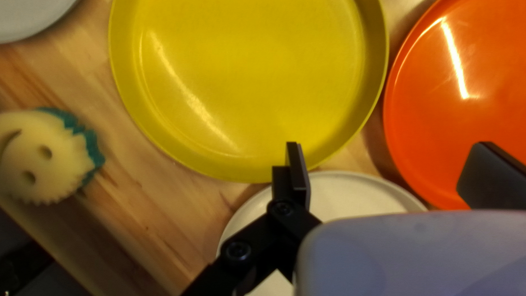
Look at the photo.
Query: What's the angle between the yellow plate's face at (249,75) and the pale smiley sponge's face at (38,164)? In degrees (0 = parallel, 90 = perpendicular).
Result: 0°
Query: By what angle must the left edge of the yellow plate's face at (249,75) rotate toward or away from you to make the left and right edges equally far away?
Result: Turn it toward me by 4°
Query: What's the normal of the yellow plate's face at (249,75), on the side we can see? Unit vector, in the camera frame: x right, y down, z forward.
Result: (-0.03, 0.24, -0.97)
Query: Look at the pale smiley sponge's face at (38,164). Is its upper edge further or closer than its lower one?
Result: Closer
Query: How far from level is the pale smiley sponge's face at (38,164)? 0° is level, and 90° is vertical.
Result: 1°
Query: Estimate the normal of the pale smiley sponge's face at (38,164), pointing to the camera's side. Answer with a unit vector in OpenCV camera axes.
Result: (-0.03, 0.25, -0.97)
